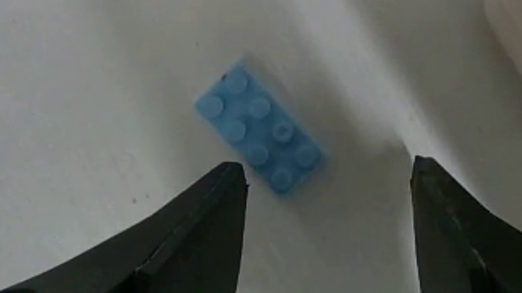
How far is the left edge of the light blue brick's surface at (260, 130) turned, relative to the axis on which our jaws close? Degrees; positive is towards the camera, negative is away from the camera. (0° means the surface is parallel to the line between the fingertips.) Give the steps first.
Normal (right, down, forward): x=-0.10, y=0.13, z=-0.99
Line between the fingertips: x=0.99, y=-0.01, z=-0.14
Result: 3

